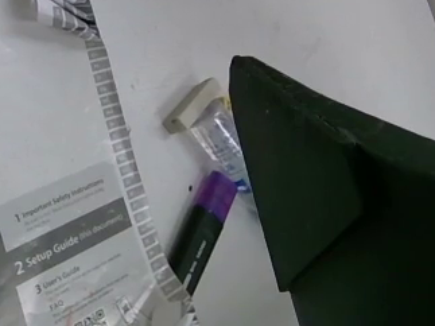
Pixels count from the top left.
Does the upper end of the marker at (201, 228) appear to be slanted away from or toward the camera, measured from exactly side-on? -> Away
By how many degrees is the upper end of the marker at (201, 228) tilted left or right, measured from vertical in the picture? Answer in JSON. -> {"direction": "right", "degrees": 24}
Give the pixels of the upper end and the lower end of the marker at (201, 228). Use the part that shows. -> (225, 174) and (176, 285)
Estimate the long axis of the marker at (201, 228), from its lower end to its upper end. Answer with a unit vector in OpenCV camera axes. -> x=0.39, y=-0.81, z=0.44
